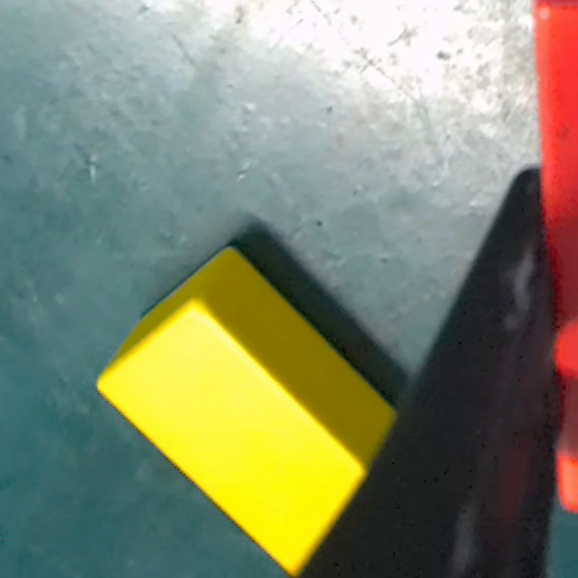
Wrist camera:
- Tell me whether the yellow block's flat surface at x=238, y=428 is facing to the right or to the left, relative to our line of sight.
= left
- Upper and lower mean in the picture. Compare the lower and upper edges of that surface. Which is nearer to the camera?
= upper
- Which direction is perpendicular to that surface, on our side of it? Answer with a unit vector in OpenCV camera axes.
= [-0.33, 0.60, -0.73]
